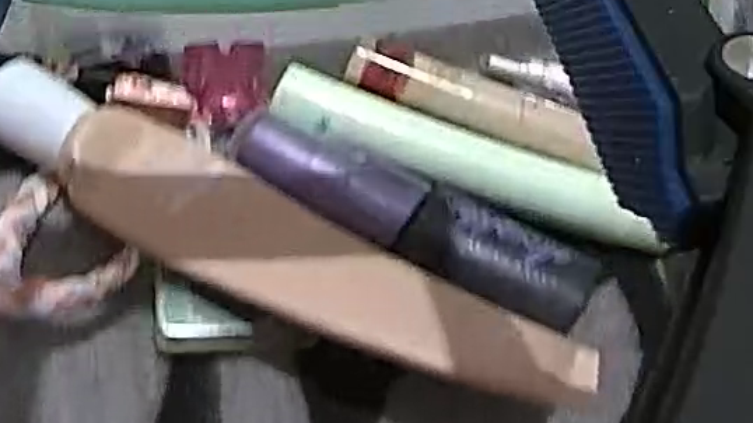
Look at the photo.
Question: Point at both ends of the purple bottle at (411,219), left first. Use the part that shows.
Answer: (238,126) and (590,298)

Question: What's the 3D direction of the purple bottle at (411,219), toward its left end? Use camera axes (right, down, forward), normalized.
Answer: x=-0.86, y=-0.49, z=0.16

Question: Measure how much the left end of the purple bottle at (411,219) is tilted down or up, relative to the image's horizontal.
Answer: 26° up

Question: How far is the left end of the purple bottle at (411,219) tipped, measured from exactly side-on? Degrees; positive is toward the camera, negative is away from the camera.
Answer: -7

